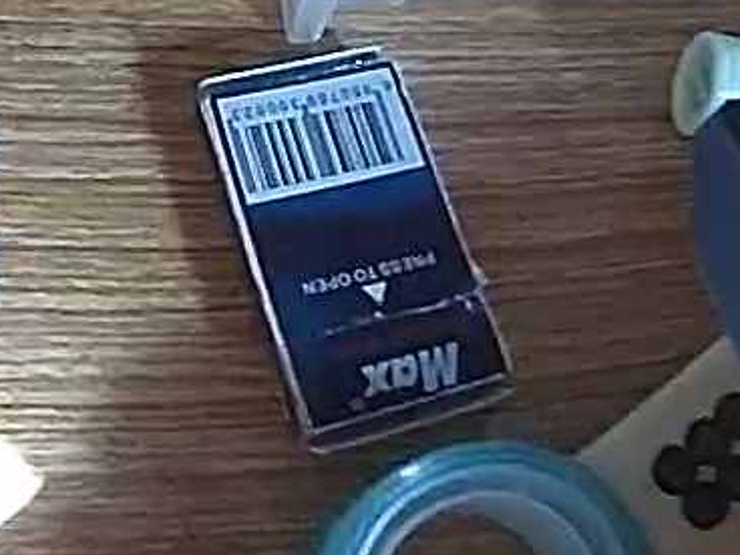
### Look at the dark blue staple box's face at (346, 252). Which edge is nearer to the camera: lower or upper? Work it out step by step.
Normal (right, down, forward): x=0.23, y=-0.28, z=-0.93
Result: The lower edge

